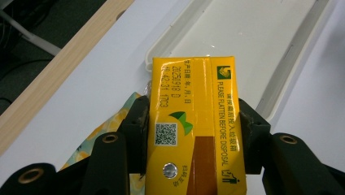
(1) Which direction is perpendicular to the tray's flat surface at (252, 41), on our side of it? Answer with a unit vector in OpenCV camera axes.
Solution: [-0.14, -0.37, -0.92]
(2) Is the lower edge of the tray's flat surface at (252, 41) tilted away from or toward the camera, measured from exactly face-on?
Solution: Toward
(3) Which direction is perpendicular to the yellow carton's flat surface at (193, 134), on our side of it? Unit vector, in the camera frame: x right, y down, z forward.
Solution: [-0.02, -0.33, -0.94]
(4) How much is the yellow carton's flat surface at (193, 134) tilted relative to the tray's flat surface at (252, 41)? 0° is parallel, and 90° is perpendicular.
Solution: 7 degrees
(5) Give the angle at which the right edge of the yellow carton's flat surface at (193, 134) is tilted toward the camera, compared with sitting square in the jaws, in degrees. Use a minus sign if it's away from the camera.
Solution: 1
